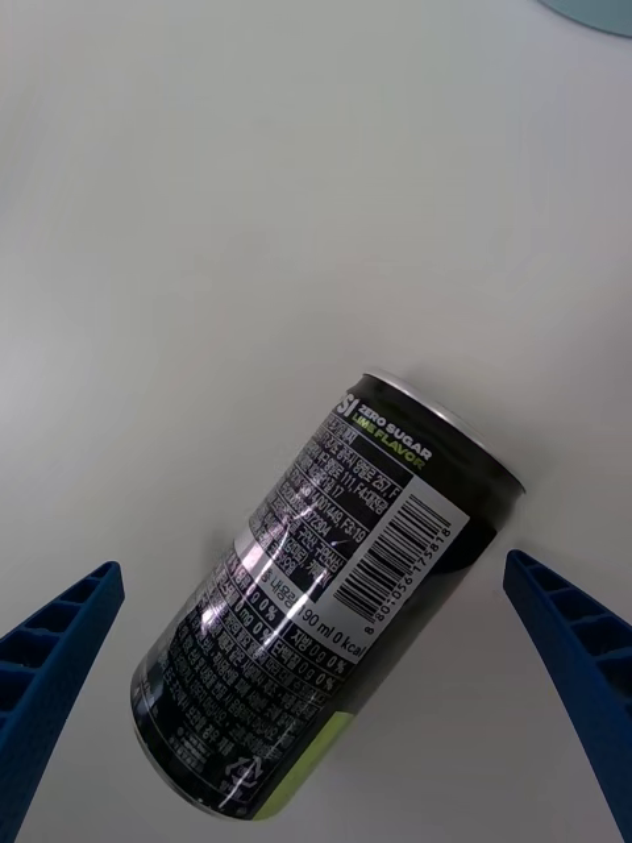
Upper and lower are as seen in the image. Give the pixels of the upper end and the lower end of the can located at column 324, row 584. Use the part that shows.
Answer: column 450, row 412 and column 174, row 788
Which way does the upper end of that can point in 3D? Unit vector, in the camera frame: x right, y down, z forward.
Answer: x=0.59, y=-0.81, z=0.01
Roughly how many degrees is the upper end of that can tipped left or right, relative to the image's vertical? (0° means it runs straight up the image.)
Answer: right by 36°
